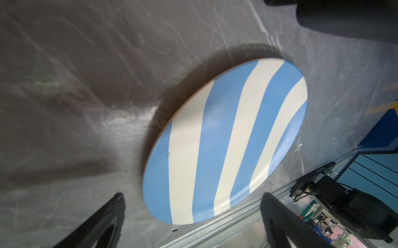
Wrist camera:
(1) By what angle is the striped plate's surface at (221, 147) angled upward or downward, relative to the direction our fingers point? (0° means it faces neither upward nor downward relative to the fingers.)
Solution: downward by 8 degrees
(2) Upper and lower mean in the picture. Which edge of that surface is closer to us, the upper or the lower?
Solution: the upper edge
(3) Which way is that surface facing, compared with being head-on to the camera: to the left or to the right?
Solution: to the right
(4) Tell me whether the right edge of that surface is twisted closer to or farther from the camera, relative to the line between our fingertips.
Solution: farther from the camera
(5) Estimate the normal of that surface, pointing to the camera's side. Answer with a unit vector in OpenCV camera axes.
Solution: [0.46, 0.52, -0.72]
